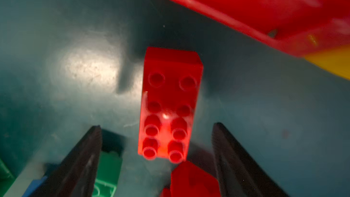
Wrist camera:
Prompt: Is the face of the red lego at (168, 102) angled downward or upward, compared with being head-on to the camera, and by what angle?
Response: Downward by 34 degrees.

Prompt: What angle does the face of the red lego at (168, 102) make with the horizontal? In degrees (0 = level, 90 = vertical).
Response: 3 degrees.

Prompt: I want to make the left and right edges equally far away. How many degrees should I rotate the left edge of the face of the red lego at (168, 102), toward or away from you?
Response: Turn it away from me by 3 degrees.

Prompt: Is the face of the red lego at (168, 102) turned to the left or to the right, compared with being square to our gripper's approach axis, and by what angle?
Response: To the left by 4 degrees.

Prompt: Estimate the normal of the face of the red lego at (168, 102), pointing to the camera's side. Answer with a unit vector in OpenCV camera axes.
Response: (0.08, 0.54, -0.84)

